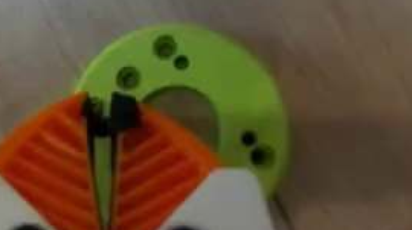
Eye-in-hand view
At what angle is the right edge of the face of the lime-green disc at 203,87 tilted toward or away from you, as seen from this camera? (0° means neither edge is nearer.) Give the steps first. Normal (right, down, forward): (0.14, -0.07, -0.99)
Result: 8 deg away
